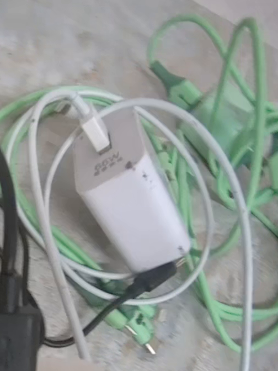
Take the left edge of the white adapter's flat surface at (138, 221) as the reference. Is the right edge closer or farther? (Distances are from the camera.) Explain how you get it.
Normal (right, down, forward): x=0.16, y=0.39, z=-0.91
Result: Farther.
